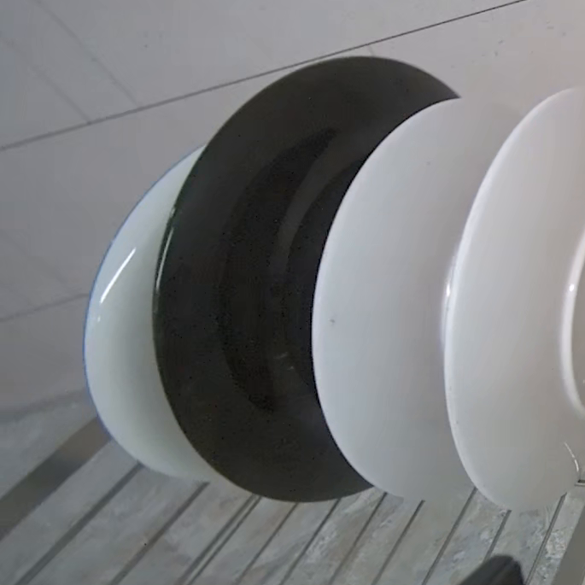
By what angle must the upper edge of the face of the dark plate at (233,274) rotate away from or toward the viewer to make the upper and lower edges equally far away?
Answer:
Turn it away from the viewer by 6°.
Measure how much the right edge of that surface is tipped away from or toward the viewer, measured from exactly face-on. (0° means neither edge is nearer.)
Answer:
Away from the viewer by 22°.
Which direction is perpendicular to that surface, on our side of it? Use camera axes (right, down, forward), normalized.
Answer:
x=0.43, y=0.11, z=-0.90
